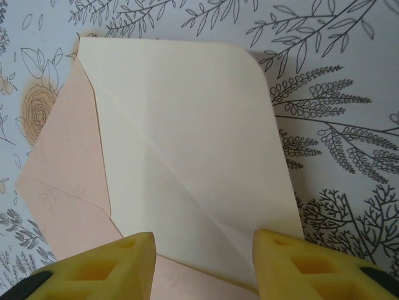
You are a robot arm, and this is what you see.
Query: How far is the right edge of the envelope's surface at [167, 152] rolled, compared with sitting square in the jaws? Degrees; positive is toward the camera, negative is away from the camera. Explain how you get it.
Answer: Normal (right, down, forward): (-0.46, 0.15, -0.88)
Line between the fingertips: (1.00, -0.02, -0.01)
Result: 27
